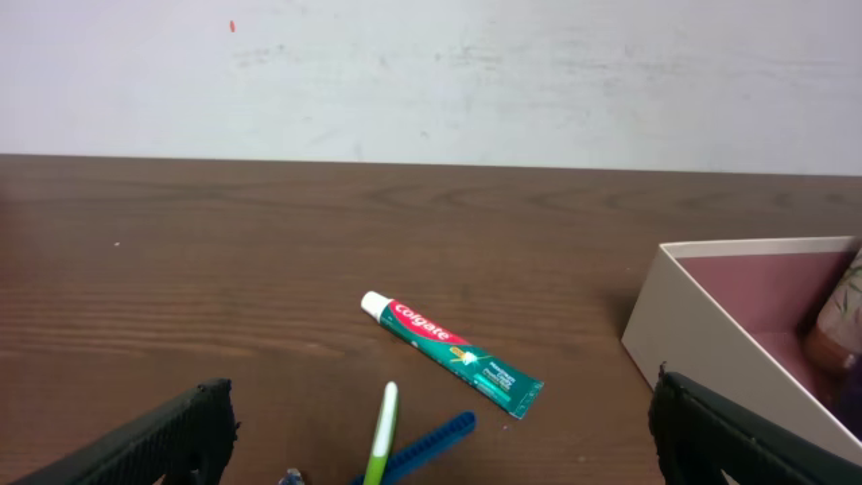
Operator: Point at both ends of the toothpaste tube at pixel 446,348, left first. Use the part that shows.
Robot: 364,296 and 533,403
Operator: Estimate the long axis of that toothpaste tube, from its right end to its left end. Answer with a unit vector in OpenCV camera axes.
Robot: [-0.80, -0.41, 0.43]
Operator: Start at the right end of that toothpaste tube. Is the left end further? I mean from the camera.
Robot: Yes
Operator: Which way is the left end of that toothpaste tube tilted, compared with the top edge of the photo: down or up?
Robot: Up
